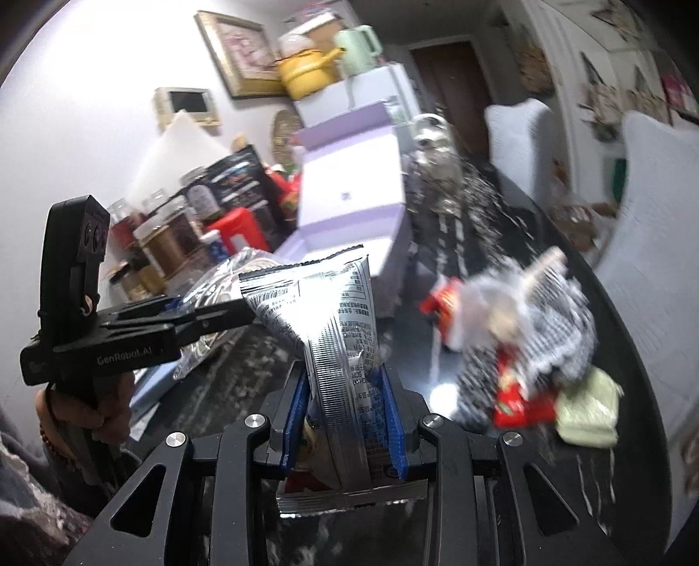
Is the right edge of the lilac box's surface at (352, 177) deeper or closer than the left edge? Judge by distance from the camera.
Closer.
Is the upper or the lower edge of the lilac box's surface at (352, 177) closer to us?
Lower.
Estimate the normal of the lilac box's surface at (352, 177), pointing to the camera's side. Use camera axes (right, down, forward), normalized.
x=-0.45, y=-0.23, z=-0.86
